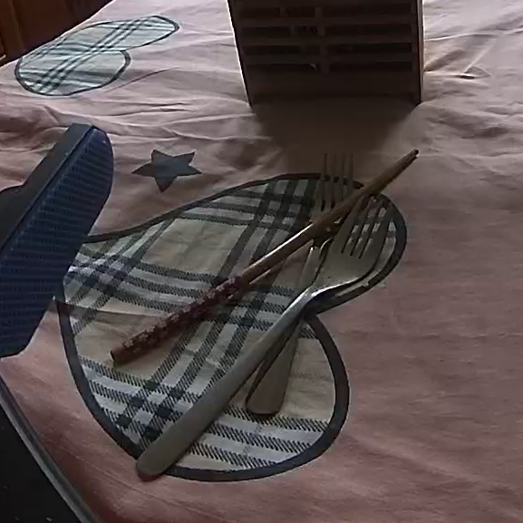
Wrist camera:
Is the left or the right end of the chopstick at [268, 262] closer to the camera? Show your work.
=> Ends: right [417, 151]; left [111, 358]
Axis, left to right (right, down, forward): x=0.76, y=-0.54, z=0.36
Result: Left.
